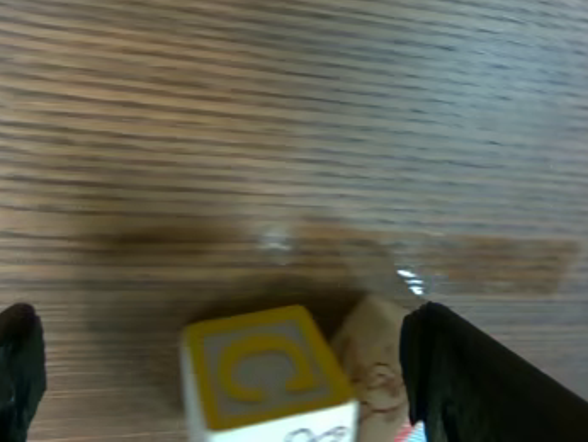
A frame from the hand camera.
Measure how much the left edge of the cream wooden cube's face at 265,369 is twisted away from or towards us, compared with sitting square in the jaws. 3 deg away
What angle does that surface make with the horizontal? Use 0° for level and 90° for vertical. 87 deg
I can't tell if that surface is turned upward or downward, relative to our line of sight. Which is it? Up
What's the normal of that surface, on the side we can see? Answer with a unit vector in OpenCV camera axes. [0.02, -0.82, -0.57]
